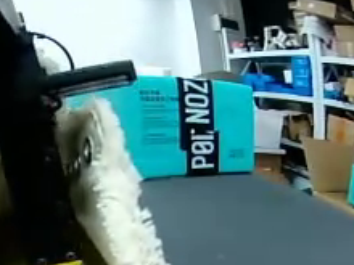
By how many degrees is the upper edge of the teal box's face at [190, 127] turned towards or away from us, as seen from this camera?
4 degrees towards us
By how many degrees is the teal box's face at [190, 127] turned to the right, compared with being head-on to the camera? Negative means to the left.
33
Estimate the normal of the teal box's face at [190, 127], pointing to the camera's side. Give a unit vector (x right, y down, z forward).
(0.52, 0.07, -0.85)
